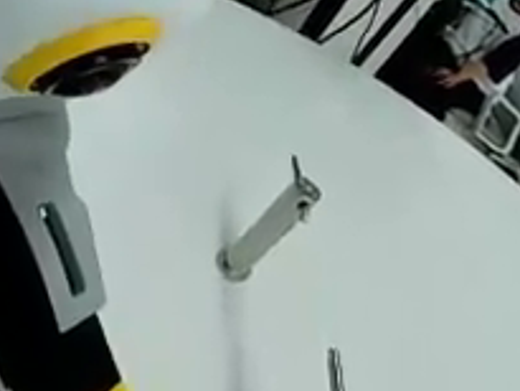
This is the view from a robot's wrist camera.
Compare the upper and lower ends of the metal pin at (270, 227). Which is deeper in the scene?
Lower
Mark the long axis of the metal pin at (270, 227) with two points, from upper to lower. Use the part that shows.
(316, 179) and (223, 274)
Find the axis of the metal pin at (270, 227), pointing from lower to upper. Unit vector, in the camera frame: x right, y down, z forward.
x=0.56, y=-0.62, z=-0.55
